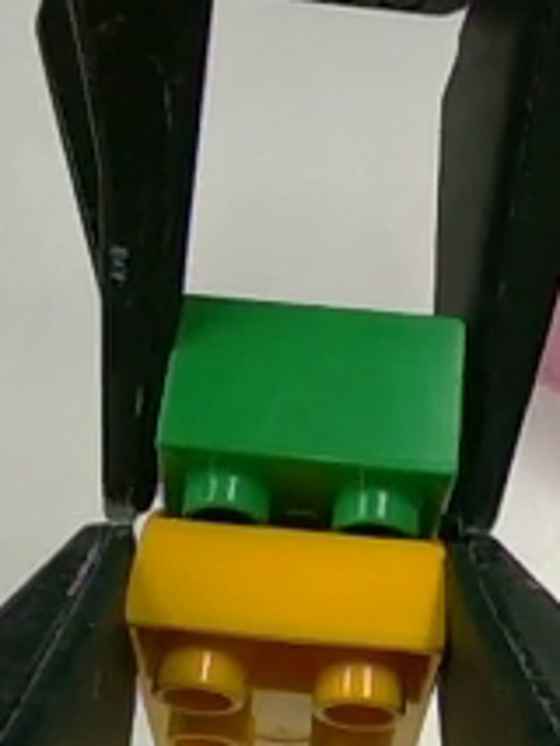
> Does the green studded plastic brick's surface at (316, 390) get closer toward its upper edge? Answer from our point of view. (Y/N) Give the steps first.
Normal (right, down, forward): (-0.03, -0.51, -0.86)
Result: N
